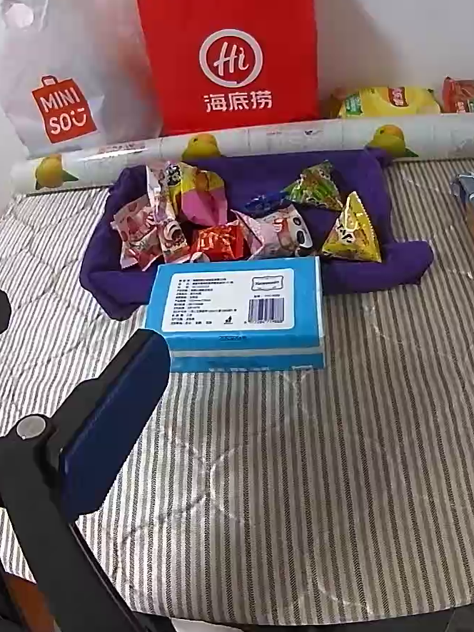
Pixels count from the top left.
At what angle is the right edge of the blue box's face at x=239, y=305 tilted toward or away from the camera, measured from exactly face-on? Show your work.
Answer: Normal (right, down, forward): (-0.19, -0.55, -0.81)
Result: Toward by 13 deg
